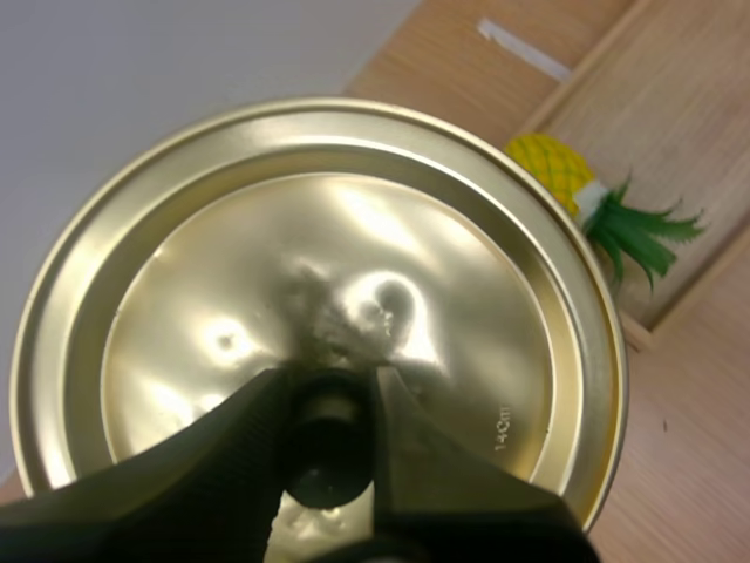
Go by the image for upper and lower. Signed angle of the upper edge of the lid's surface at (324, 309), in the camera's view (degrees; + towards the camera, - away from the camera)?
6
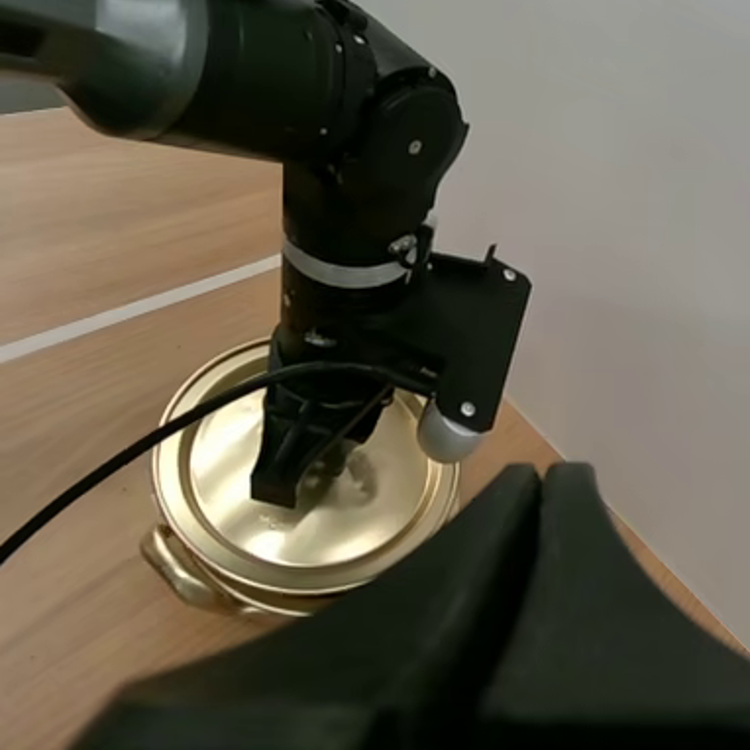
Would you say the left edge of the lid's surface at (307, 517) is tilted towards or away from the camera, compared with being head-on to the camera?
Towards
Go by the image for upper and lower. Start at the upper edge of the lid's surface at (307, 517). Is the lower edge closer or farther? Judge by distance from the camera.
Closer
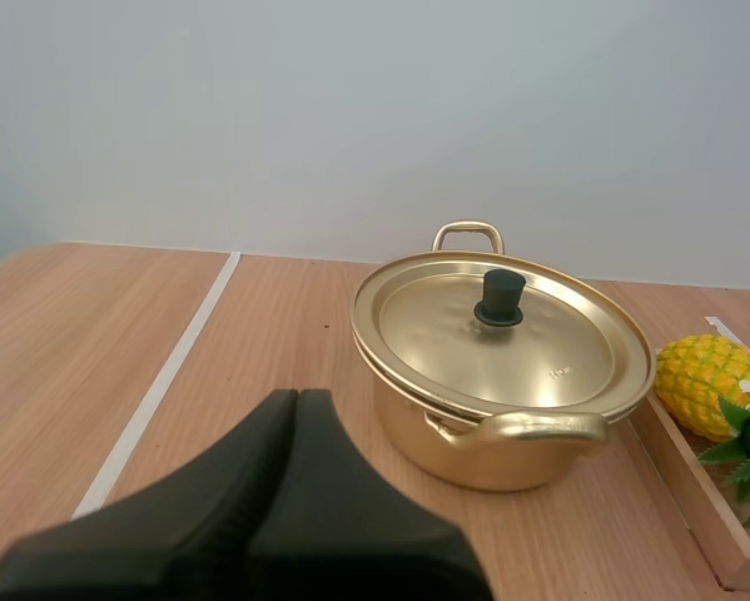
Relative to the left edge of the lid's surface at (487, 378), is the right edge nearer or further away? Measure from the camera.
Further away
